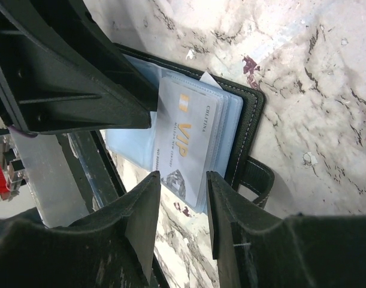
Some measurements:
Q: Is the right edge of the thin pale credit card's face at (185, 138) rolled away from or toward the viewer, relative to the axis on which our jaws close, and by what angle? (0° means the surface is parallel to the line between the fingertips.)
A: 43 degrees toward
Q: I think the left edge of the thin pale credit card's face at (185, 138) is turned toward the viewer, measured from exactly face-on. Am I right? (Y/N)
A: N
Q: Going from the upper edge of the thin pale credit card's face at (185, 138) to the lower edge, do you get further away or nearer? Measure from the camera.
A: further away
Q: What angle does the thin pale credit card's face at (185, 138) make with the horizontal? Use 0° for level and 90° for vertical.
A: 2 degrees
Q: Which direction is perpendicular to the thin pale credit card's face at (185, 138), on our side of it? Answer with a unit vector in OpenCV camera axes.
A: x=-0.71, y=0.22, z=-0.66
